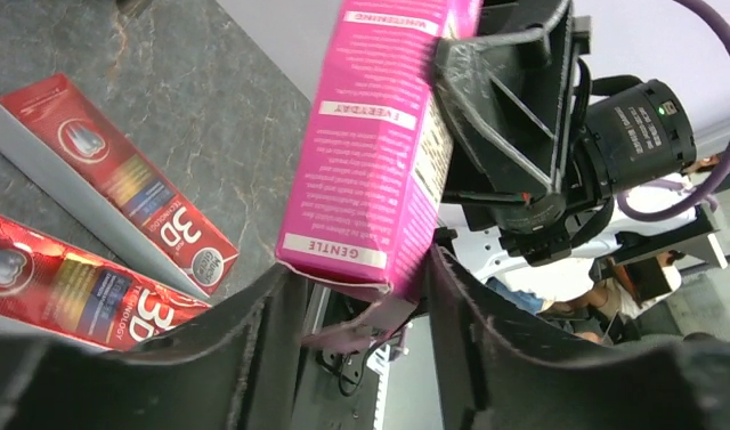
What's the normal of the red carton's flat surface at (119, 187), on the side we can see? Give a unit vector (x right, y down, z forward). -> [0.78, -0.37, -0.50]
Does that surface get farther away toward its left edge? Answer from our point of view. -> Nope
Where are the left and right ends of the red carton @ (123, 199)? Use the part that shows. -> (6, 93) and (219, 285)
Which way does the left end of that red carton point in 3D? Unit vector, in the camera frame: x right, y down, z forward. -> [-0.61, -0.70, -0.36]
